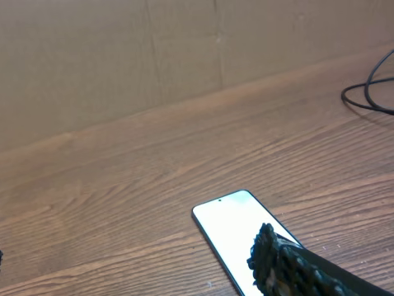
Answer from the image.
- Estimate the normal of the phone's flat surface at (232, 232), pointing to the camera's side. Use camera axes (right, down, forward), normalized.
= x=-0.11, y=-0.83, z=-0.54
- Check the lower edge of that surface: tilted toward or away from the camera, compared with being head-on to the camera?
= toward
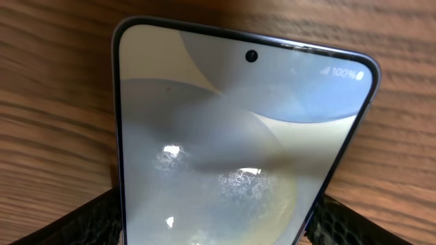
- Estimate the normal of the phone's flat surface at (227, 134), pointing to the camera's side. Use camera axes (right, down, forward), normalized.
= x=-0.02, y=0.41, z=-0.91
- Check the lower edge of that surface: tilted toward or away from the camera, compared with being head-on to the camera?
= away
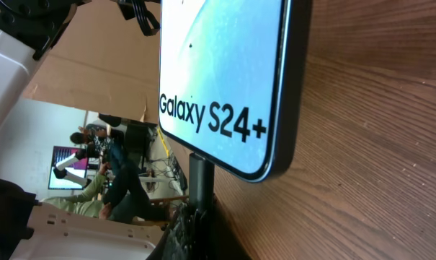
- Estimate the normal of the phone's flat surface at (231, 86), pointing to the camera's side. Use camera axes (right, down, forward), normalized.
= x=-0.74, y=0.01, z=-0.68
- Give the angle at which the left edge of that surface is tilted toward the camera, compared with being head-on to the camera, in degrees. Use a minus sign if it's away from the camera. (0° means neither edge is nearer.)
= -45
